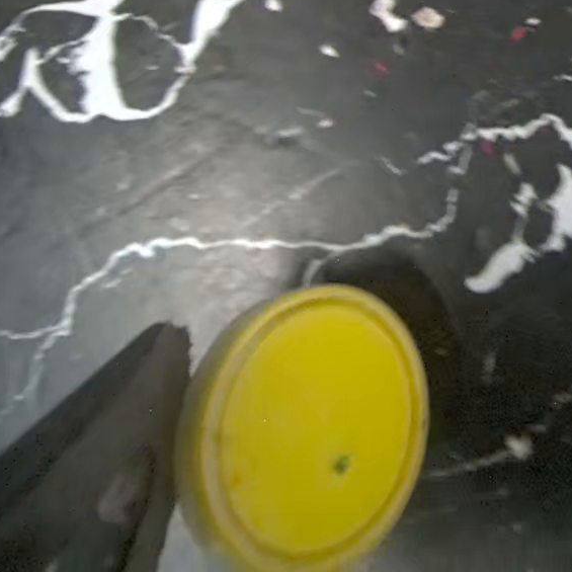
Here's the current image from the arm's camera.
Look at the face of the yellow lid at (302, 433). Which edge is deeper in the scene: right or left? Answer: Right
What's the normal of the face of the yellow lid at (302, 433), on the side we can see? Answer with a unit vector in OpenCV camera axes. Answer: x=0.15, y=0.00, z=-0.99
